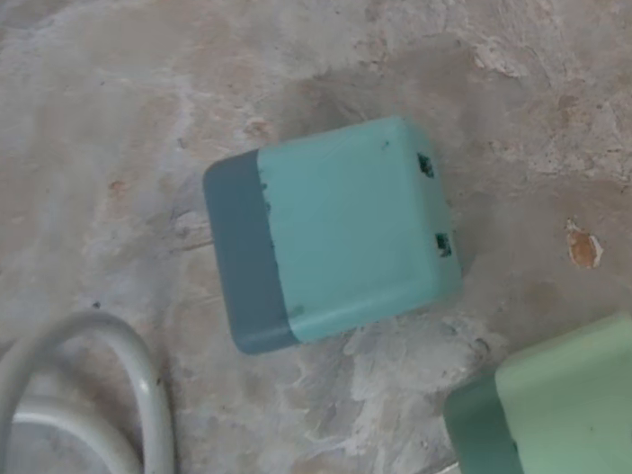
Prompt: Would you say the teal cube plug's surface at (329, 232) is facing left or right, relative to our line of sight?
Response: Left

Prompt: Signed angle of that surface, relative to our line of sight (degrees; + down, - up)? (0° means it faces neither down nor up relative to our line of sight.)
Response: 0

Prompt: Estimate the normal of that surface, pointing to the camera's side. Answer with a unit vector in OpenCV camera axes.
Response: x=-0.38, y=0.01, z=-0.92

